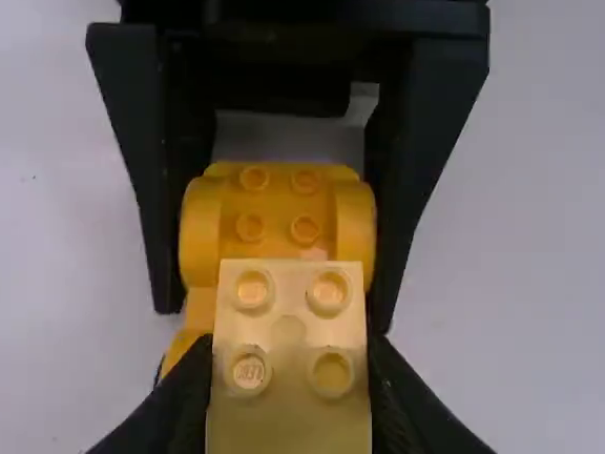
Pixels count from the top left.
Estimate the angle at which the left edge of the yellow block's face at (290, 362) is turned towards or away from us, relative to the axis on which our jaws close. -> 1 deg away from us
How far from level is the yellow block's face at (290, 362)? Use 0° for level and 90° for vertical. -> 3 deg
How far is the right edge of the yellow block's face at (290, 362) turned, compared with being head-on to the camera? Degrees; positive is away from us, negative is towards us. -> -1
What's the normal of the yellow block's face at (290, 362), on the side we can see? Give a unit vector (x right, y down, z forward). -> x=0.00, y=-0.34, z=-0.94
